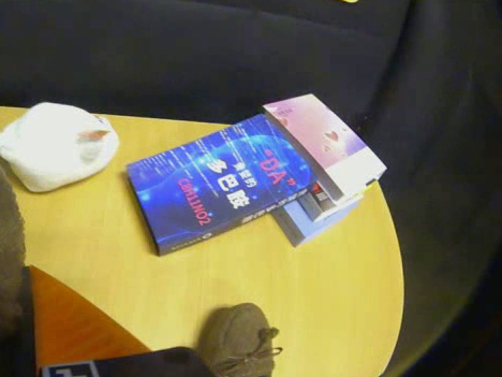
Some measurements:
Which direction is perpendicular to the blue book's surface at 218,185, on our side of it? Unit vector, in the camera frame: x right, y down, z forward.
(0.15, -0.54, -0.83)

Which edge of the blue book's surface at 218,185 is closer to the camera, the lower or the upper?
lower

